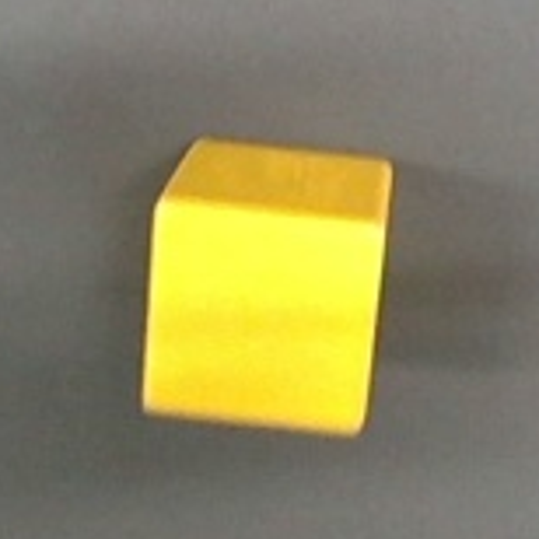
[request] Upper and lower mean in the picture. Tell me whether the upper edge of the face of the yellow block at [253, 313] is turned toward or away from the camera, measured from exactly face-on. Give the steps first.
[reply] Normal (right, down, forward): [-0.10, 0.34, -0.94]
Result: Toward
